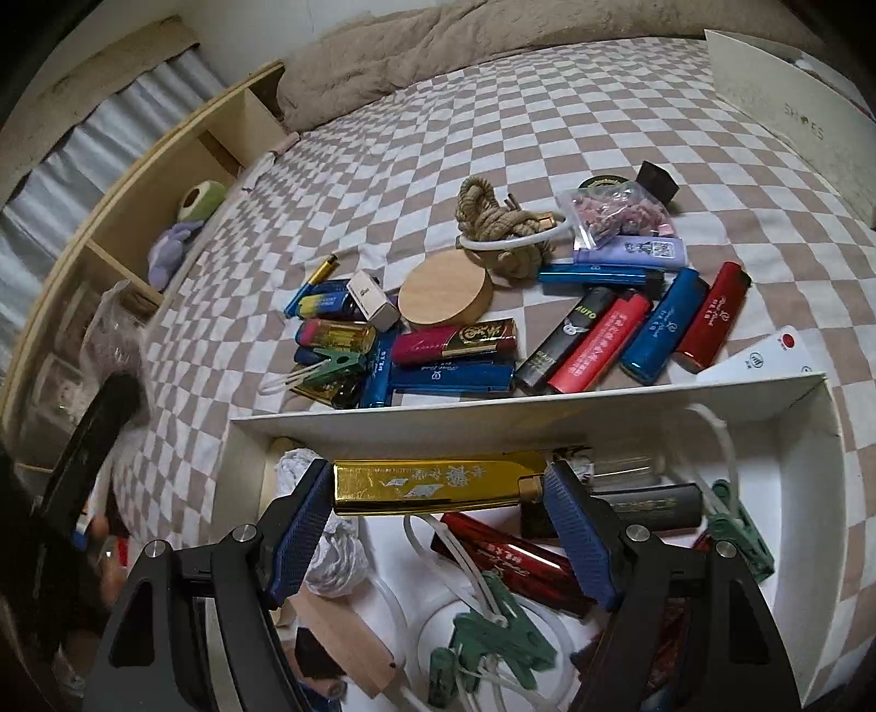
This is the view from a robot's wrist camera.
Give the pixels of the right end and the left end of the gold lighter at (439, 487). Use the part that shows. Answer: (546, 478) and (333, 487)
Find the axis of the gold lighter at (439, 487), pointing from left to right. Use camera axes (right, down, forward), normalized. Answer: (1.00, -0.01, 0.10)
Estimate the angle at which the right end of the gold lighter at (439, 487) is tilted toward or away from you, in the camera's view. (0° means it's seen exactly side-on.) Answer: away from me by 6°
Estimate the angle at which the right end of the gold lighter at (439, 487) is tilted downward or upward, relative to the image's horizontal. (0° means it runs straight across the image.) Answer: upward by 2°
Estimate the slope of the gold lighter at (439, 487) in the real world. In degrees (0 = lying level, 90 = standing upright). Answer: 27°
